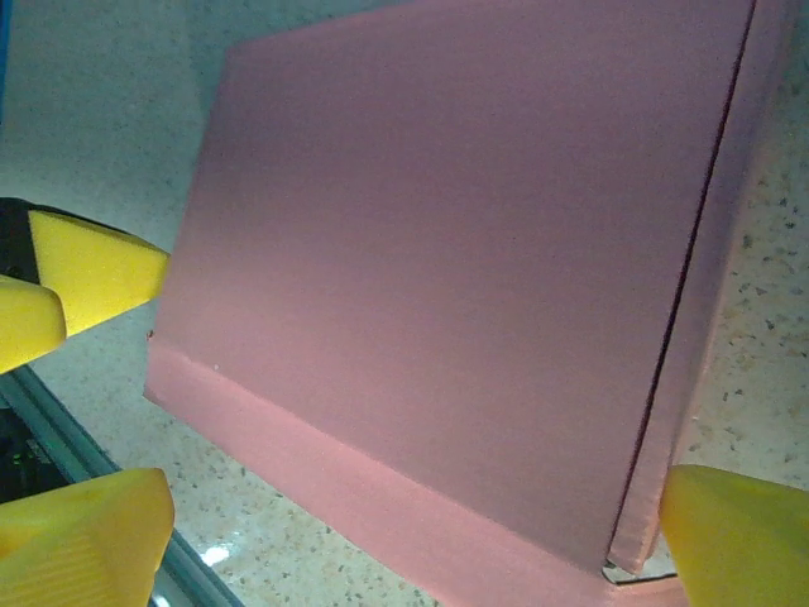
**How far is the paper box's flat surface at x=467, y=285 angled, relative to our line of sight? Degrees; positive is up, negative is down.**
15

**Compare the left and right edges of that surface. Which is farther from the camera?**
Left

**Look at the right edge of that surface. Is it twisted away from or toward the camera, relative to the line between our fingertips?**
Toward

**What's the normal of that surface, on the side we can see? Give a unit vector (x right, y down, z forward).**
[-0.60, -0.20, -0.77]

